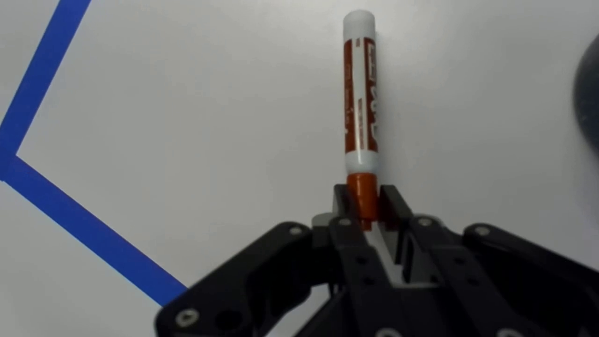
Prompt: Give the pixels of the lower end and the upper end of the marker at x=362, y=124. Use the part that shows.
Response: x=365, y=230 and x=359, y=10

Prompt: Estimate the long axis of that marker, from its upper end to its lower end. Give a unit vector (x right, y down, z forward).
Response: [-0.01, 0.98, -0.20]

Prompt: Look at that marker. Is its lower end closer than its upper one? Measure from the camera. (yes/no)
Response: yes

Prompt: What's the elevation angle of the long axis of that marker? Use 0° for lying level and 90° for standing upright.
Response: 13 degrees

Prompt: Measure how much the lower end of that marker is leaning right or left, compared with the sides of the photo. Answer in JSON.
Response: {"direction": "right", "degrees": 1}

